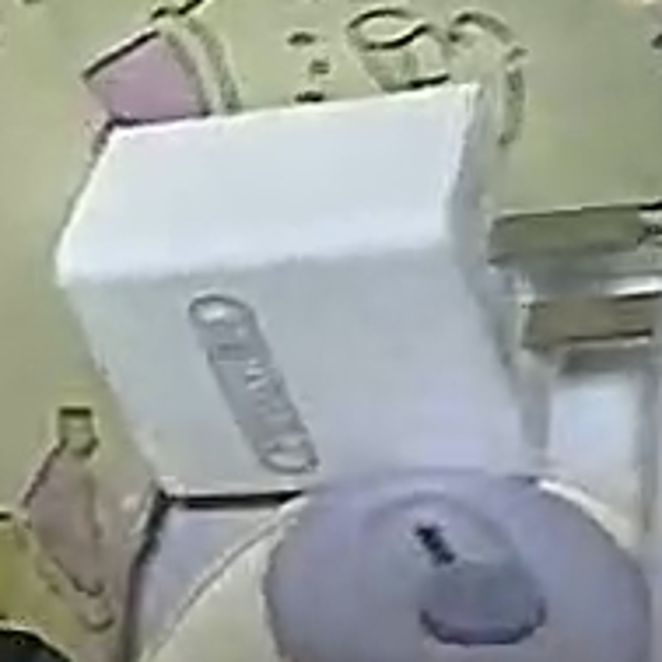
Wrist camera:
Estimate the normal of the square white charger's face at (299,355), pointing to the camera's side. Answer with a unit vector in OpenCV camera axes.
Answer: (-0.20, 0.66, -0.72)
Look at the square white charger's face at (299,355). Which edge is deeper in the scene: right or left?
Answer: left
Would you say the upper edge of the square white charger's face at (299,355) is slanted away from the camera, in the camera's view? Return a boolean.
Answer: false
